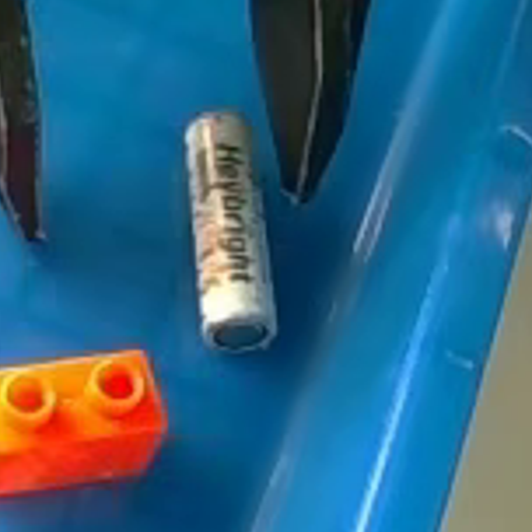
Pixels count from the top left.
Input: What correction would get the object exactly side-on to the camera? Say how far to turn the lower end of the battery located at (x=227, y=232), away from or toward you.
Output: turn it away from me by 34°
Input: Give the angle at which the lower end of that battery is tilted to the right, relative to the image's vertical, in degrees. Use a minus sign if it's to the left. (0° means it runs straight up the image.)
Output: 8
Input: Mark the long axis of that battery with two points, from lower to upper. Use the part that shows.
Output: (x=243, y=349) and (x=212, y=112)
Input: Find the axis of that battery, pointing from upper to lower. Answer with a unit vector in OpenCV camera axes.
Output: (0.13, 0.84, -0.53)
